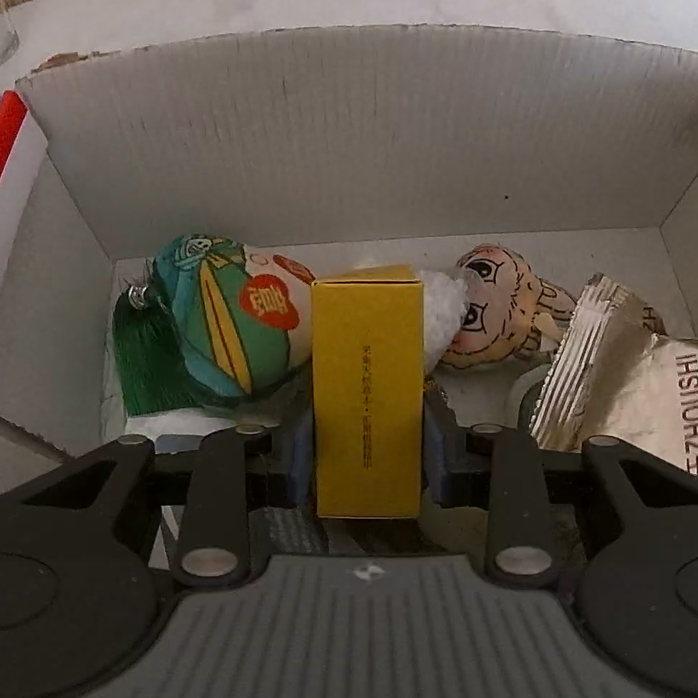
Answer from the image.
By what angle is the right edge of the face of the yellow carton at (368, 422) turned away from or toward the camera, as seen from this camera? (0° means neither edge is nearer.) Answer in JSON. {"direction": "toward", "degrees": 5}
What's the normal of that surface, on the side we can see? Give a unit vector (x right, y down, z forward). x=-0.12, y=0.03, z=-0.99
